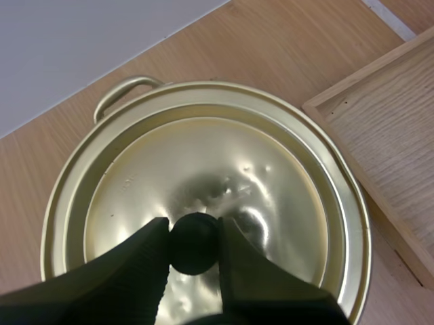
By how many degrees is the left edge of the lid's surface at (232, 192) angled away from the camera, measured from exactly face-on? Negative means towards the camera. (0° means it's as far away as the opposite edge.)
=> 0
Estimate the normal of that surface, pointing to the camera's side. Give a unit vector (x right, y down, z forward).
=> x=-0.07, y=-0.11, z=-0.99
